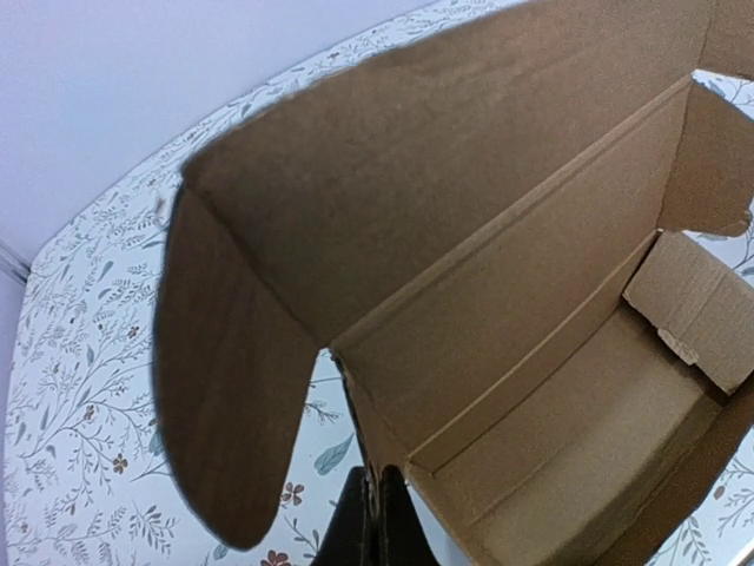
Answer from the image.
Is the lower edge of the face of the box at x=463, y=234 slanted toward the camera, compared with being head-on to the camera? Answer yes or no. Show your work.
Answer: Normal (right, down, forward): (0.48, 0.56, -0.67)
Result: no
